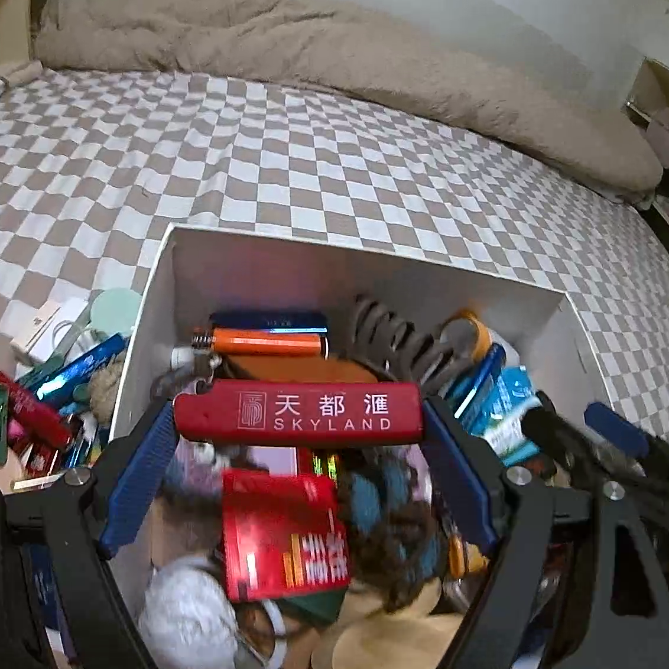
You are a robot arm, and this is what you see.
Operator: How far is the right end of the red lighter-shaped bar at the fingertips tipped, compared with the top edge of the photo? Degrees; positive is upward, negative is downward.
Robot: -1
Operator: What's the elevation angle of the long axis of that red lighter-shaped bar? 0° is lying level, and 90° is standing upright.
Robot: 18 deg
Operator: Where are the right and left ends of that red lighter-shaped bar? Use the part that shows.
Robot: (421, 413) and (173, 409)
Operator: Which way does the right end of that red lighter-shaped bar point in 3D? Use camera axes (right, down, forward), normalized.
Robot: [1.00, 0.00, 0.04]
